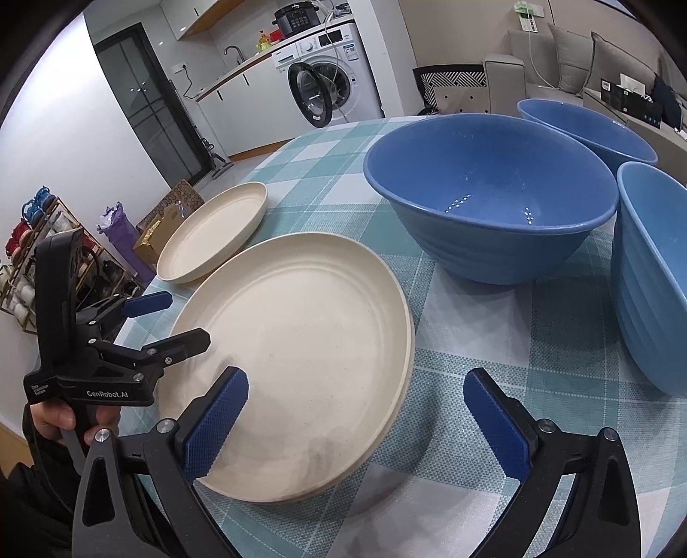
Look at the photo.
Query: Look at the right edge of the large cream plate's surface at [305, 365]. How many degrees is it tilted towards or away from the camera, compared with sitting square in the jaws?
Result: towards by 17°
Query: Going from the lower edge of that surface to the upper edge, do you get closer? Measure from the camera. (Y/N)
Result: N
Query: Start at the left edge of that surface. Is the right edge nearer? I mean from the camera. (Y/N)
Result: Y
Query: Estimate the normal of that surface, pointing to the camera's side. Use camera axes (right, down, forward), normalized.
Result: [-0.32, -0.62, -0.71]
